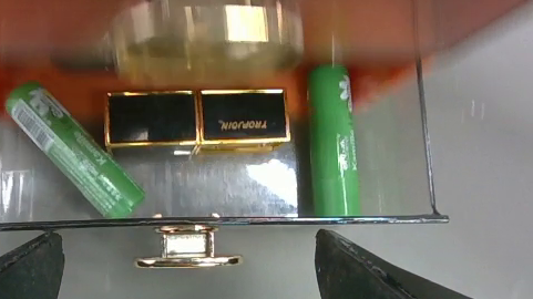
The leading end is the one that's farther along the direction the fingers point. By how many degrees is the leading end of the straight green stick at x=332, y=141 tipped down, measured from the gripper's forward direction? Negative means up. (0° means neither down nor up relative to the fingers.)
-34
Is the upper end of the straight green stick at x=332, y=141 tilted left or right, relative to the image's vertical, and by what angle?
Left by 6°.
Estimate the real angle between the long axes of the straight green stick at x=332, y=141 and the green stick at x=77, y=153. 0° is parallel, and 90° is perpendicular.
39°.
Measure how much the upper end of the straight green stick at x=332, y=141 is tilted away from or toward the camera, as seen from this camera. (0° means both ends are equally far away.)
Away by 11°.
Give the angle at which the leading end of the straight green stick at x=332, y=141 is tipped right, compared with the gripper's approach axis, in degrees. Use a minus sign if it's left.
-4
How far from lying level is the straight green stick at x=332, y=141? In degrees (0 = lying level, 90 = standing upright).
1°.
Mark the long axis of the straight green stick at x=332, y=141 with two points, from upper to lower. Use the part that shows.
x=324, y=65 and x=339, y=216
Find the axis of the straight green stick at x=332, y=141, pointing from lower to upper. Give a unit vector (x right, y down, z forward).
[-0.09, -0.98, 0.18]
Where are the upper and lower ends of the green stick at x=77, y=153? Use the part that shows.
x=17, y=86 and x=133, y=214
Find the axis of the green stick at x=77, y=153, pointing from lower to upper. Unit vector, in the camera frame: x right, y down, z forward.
[-0.68, -0.73, -0.02]
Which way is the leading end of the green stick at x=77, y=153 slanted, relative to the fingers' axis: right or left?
Left.
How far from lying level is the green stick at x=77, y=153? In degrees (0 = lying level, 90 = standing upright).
0°.
